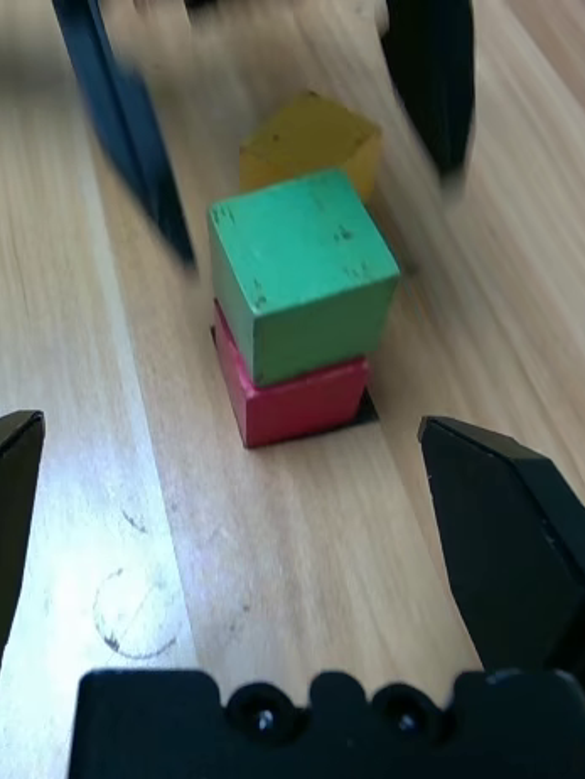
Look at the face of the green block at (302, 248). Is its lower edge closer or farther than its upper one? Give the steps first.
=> Normal (right, down, forward): (0.07, -0.49, -0.87)
Result: Closer.
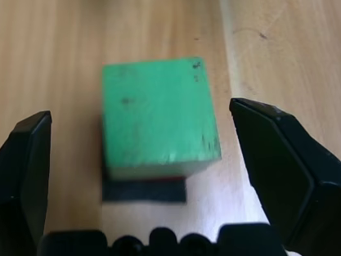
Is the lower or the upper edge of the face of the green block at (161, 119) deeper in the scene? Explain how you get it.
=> Normal (right, down, forward): (0.09, -0.24, -0.97)
Result: The upper edge.
